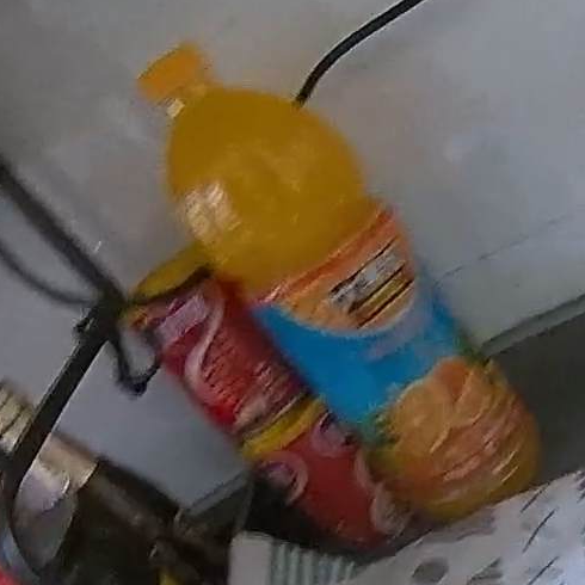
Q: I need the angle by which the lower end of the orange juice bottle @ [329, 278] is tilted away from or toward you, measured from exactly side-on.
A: away by 12°
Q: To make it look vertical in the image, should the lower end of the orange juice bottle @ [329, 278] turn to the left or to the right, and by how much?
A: turn it left by 36°
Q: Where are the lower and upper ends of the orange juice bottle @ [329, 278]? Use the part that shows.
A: [494, 508] and [162, 57]
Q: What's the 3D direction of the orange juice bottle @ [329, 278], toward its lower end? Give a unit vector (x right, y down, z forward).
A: (0.59, 0.79, 0.17)
